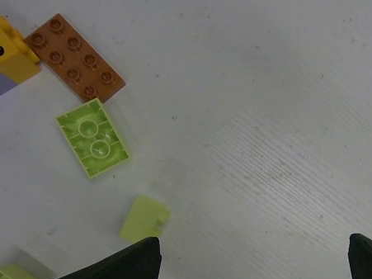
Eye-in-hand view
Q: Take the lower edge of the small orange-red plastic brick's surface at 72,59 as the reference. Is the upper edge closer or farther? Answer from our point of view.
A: farther
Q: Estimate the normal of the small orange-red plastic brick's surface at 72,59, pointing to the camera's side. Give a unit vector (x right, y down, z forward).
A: [-0.01, -0.17, -0.98]
